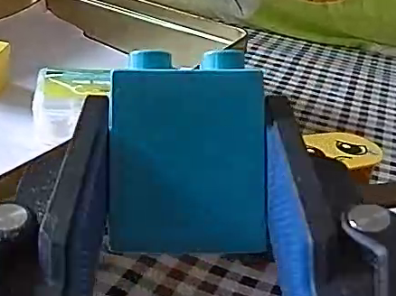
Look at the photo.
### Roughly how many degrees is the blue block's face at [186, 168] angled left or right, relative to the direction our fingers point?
Left by 2°

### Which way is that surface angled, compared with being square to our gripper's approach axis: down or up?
Up

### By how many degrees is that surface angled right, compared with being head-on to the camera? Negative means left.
-1

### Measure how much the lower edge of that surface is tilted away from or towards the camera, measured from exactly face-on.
Away by 6°

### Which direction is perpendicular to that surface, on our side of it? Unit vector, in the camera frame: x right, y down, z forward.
x=0.00, y=0.06, z=-1.00

